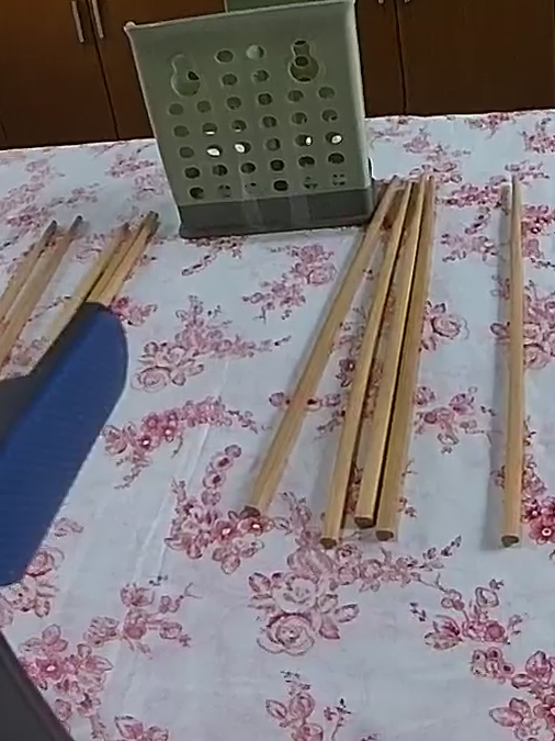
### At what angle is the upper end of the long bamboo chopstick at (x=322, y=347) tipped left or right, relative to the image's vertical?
Right by 23°.

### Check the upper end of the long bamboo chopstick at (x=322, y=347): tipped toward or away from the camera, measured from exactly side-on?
Away.

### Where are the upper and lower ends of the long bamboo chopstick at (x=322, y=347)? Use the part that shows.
(x=394, y=178) and (x=250, y=514)

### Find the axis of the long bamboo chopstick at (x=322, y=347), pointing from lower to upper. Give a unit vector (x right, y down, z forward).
(0.34, -0.71, 0.62)

